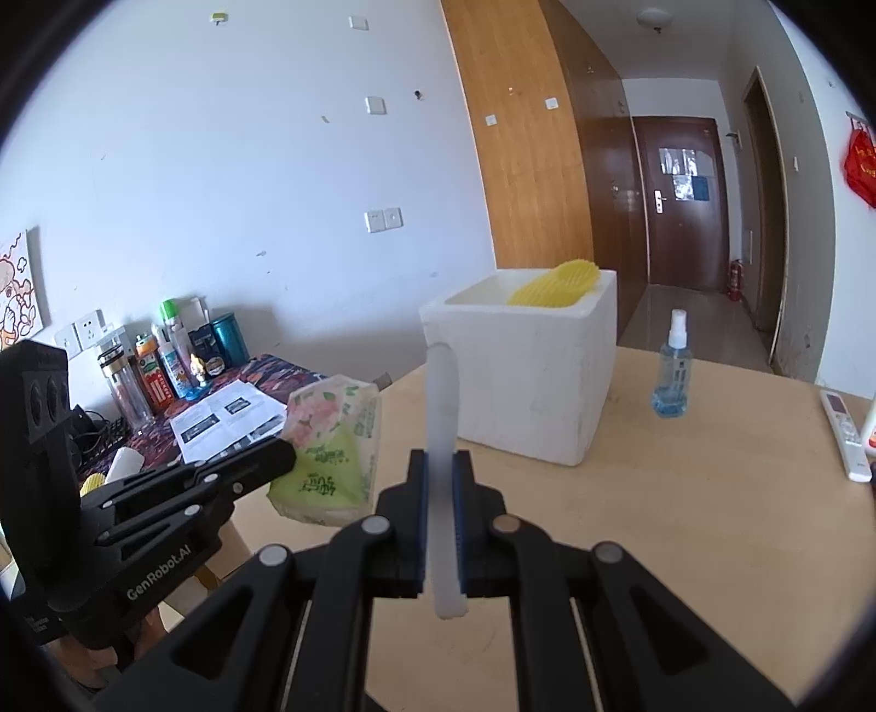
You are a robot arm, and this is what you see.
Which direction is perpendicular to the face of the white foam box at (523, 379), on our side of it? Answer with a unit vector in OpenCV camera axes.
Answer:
x=-0.59, y=0.43, z=-0.69
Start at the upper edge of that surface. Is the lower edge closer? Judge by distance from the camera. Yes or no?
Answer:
No
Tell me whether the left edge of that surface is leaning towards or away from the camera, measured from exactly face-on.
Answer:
Away
